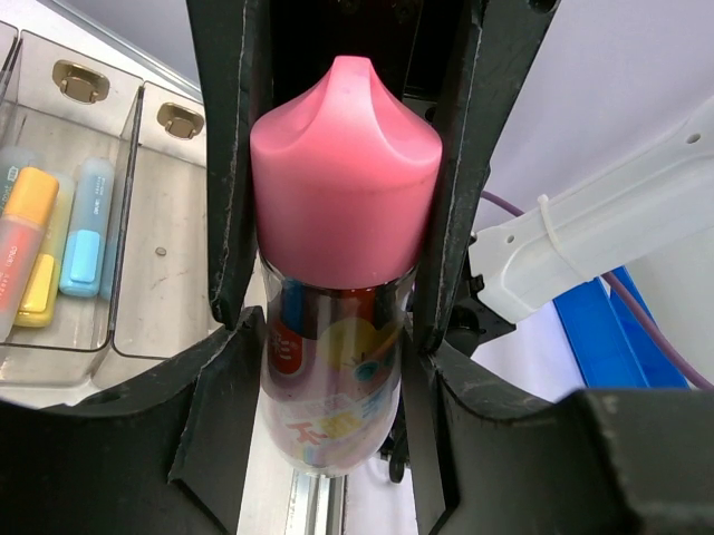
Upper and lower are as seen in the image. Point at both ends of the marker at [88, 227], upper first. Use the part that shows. [99, 158] and [77, 296]
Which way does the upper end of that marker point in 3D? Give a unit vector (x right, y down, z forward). x=-0.20, y=-0.83, z=0.52
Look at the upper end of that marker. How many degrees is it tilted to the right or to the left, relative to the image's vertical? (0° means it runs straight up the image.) right by 9°
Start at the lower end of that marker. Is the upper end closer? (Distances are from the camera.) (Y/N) N
